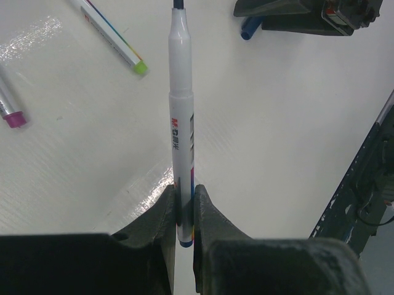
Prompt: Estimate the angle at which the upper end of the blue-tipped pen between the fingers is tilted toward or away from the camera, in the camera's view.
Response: toward the camera by 34 degrees

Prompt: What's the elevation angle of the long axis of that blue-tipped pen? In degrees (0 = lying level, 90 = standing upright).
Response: 26 degrees

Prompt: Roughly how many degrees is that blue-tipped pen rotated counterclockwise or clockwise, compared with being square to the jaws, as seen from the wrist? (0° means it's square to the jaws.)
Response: 0 degrees

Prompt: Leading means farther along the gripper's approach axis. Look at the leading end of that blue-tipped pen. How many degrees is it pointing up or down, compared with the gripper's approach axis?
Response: up by 74 degrees

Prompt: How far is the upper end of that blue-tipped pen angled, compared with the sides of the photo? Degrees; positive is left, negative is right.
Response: 2

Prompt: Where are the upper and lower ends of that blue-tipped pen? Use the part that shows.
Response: (178, 0) and (186, 247)

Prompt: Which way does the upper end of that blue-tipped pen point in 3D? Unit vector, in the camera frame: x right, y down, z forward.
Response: [0.00, -0.86, -0.52]

